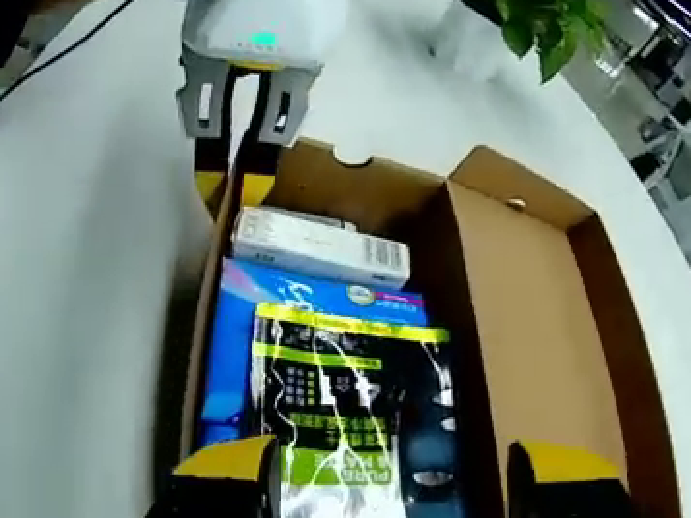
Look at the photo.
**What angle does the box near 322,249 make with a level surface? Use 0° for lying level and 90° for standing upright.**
0°

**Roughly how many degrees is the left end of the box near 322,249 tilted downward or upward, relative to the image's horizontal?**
13° upward

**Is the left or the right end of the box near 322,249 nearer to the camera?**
the left end

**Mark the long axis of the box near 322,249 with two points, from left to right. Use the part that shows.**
234,229 and 410,269

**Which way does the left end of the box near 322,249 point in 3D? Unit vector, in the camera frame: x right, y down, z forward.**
[-0.94, -0.21, -0.26]

